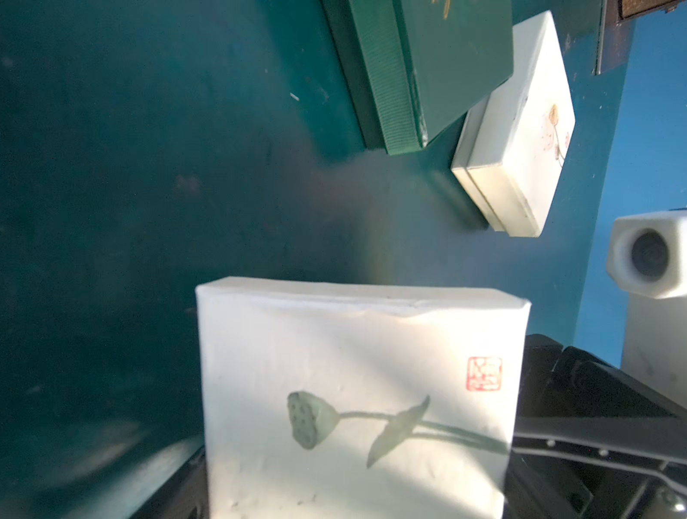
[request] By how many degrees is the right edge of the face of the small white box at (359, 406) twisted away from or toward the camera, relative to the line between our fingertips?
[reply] toward the camera by 1 degree
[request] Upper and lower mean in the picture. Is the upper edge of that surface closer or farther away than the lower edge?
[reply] closer
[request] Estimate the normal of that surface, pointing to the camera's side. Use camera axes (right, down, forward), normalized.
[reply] (-0.04, 0.14, -0.99)
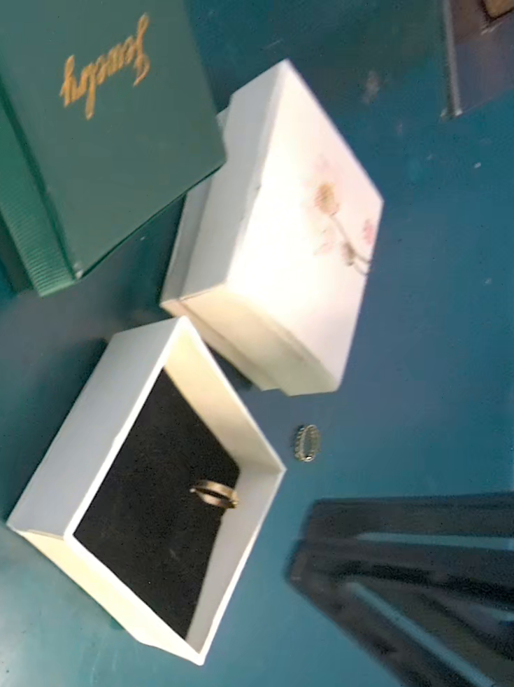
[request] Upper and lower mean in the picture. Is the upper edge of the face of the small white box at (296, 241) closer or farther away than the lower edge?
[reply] farther away
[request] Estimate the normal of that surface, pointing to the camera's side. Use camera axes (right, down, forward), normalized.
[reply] (0.85, -0.08, -0.52)
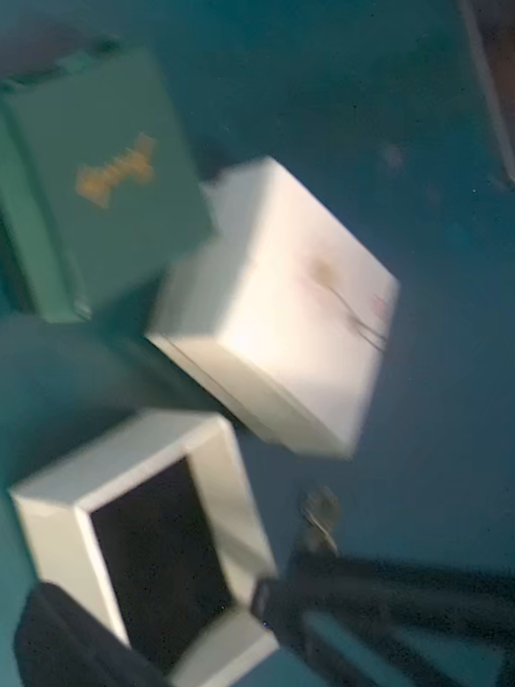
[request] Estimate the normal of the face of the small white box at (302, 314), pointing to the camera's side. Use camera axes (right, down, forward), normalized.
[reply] (0.85, -0.01, -0.53)
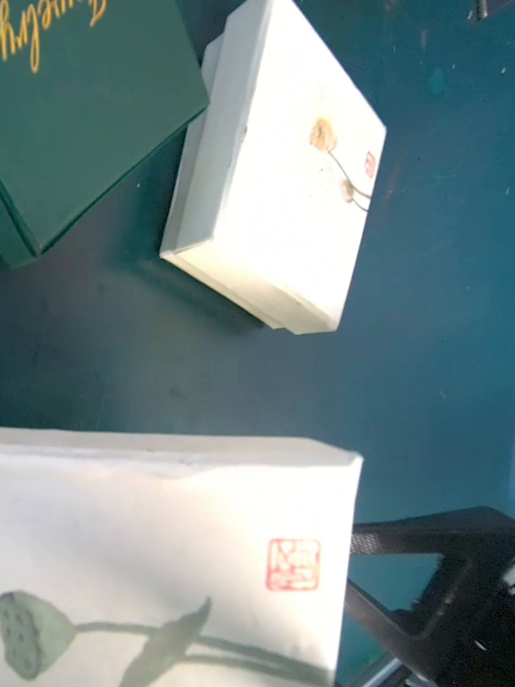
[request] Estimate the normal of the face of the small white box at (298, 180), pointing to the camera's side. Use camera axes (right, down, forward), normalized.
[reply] (0.79, 0.03, -0.61)
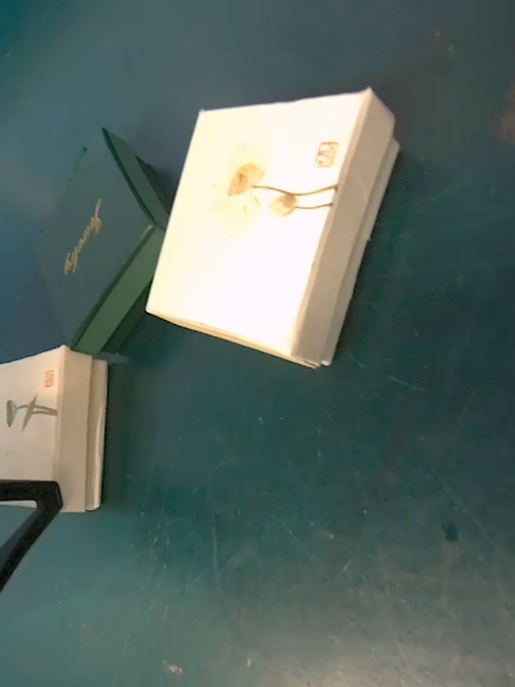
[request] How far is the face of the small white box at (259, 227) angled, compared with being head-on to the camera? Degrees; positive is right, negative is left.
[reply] -40
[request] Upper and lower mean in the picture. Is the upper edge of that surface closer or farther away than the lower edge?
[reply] farther away
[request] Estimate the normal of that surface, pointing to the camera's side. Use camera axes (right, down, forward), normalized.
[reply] (-0.59, -0.24, -0.77)
